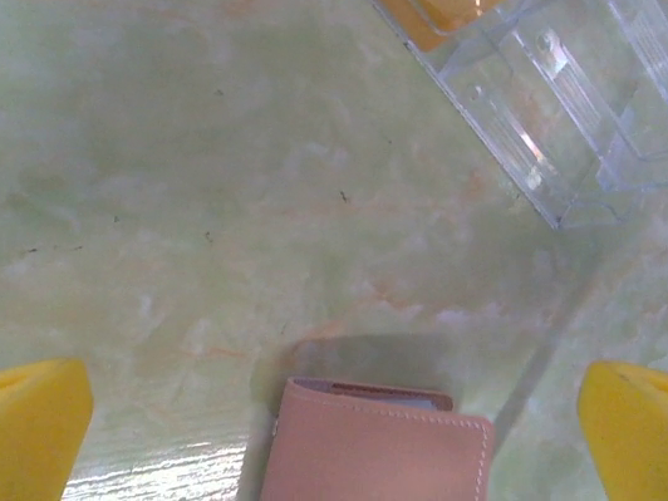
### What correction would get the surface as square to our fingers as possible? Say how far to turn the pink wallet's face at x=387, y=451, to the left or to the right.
Turn it 13 degrees left.

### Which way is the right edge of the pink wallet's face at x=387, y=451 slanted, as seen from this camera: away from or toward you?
Away.

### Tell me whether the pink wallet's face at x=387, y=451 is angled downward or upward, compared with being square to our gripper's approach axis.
Up.

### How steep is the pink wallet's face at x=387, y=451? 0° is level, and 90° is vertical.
17 degrees.

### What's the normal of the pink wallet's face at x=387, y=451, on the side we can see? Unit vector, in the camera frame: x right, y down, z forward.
[0.18, 0.05, -0.98]

